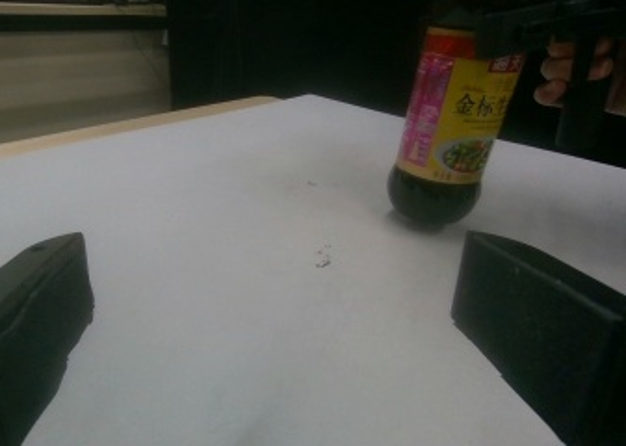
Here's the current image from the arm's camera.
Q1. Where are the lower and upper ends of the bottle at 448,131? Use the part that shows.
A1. 425,224 and 474,27

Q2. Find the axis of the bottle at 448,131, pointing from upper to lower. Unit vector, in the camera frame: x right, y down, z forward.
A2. (-0.09, 0.88, 0.46)

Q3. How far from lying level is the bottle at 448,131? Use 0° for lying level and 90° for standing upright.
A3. 85°

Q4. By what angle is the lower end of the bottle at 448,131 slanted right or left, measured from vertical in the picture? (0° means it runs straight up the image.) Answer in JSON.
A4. {"direction": "left", "degrees": 14}

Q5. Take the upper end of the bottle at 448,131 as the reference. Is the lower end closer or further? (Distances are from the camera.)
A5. Further

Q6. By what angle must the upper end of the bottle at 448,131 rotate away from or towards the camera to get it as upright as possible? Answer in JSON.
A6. {"turn": "none", "degrees": 0}

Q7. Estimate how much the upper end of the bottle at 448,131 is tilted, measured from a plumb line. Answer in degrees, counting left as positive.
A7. 5

